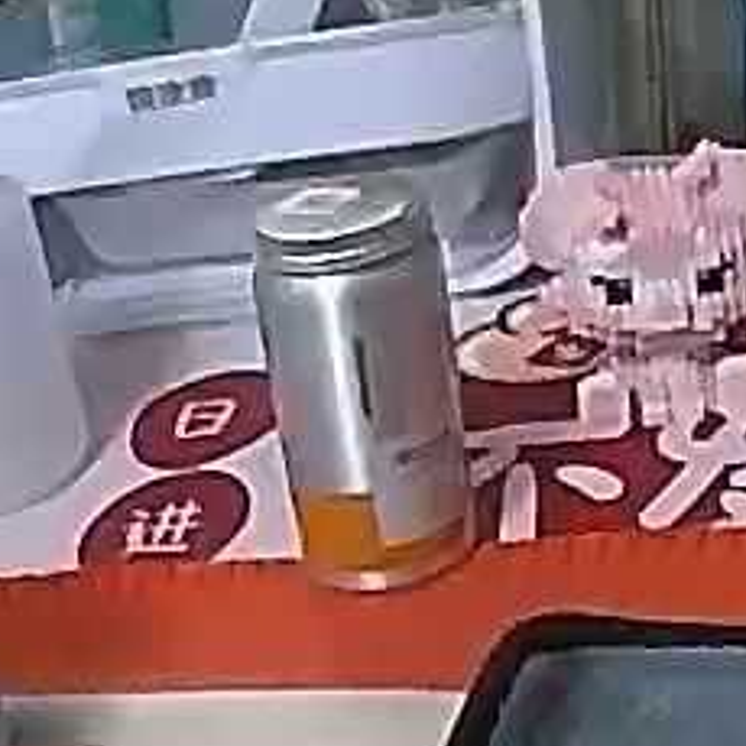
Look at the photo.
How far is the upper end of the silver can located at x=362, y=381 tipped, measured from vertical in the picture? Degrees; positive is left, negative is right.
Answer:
7
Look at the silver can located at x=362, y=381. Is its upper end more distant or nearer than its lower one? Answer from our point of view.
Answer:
Nearer.
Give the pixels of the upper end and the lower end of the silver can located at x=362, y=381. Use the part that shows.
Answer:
x=339, y=179 and x=388, y=584
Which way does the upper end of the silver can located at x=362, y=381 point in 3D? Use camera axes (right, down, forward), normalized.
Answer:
[-0.13, -0.93, -0.35]
